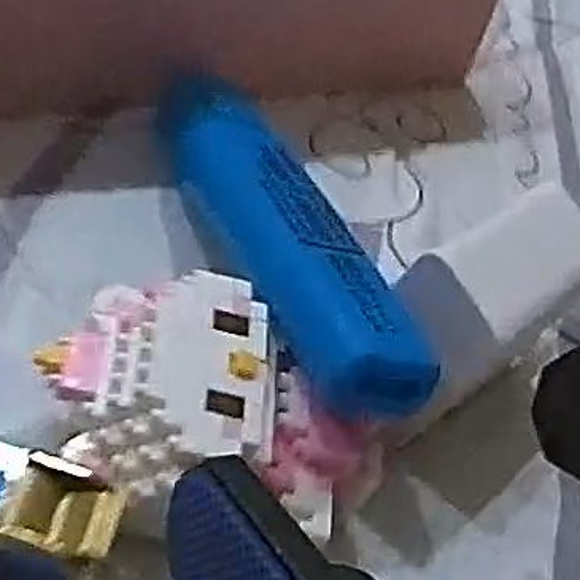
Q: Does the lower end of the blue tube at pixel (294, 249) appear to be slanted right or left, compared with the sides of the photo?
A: right
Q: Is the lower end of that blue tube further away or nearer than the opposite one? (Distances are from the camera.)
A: nearer
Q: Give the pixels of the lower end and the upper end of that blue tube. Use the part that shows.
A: (406, 419) and (171, 85)
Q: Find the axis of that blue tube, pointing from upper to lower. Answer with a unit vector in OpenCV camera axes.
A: x=0.41, y=0.58, z=-0.70
